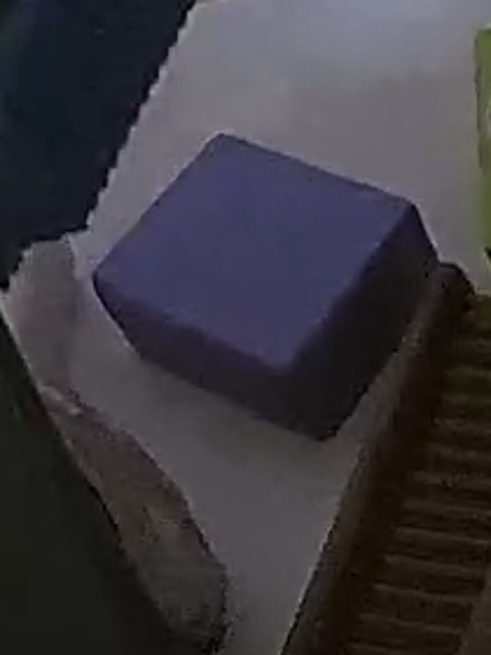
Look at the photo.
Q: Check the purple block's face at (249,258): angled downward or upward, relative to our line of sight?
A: upward
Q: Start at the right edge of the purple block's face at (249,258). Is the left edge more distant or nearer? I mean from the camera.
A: more distant
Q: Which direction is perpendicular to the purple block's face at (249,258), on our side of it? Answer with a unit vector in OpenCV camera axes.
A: [-0.33, -0.55, -0.77]
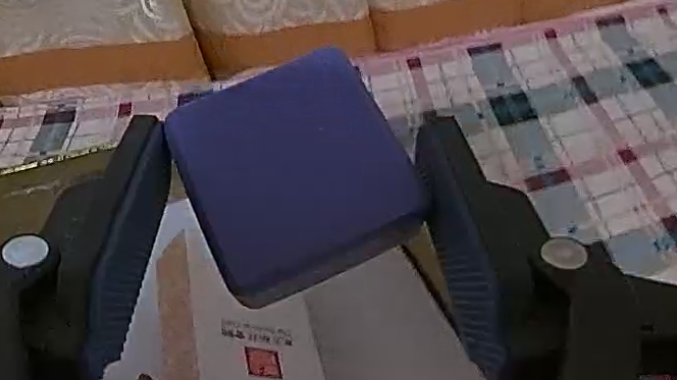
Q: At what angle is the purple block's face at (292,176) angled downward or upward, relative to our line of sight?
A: upward by 22 degrees
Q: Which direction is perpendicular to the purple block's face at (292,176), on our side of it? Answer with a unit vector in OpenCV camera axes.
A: [0.00, -0.35, -0.94]
